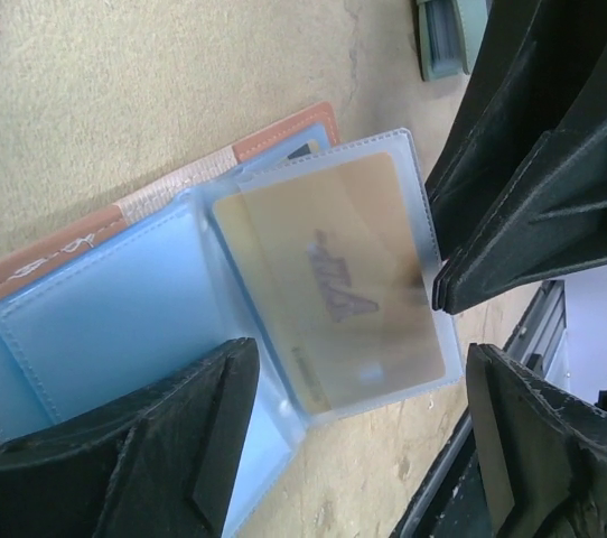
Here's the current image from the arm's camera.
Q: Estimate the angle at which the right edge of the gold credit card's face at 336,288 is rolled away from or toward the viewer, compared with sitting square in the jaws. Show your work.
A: Normal (right, down, forward): (-0.05, 0.37, -0.93)
Line between the fingertips: (0.99, 0.01, -0.16)
Result: 6 deg away.
